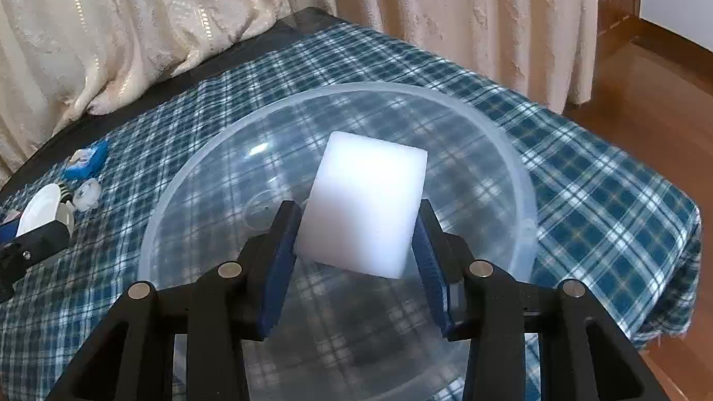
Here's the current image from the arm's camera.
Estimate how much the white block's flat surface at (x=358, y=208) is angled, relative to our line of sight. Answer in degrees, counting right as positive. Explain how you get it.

Normal (right, down, forward): x=-0.05, y=-0.27, z=-0.96
Result: -2

